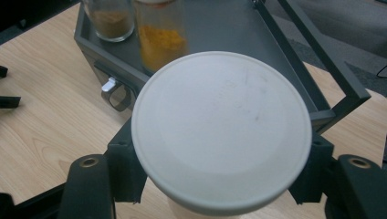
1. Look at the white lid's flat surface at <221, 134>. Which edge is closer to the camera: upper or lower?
lower
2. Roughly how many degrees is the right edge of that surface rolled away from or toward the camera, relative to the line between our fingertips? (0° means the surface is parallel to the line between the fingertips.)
toward by 2°
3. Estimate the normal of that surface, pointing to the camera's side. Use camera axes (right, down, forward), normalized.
x=-0.02, y=-0.53, z=-0.85
